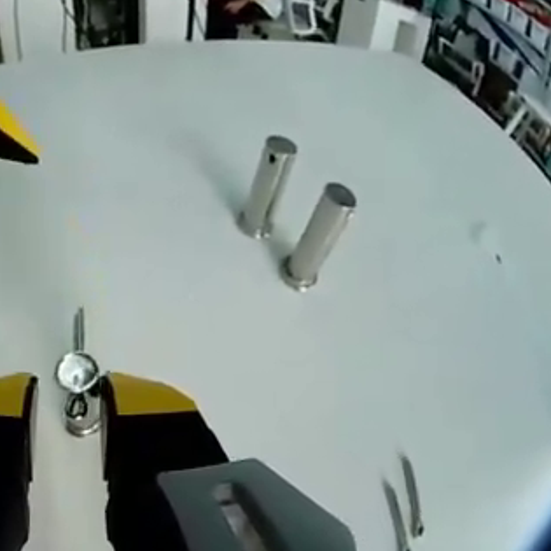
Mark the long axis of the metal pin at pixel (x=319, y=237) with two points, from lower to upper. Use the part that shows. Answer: (x=290, y=285) and (x=345, y=188)
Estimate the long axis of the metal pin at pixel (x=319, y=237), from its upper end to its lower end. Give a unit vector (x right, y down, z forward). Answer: (-0.37, 0.60, 0.71)
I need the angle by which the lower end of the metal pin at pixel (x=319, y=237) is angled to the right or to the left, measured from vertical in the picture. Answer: 30° to the left.
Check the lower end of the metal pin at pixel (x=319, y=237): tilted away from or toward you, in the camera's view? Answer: Away from me.
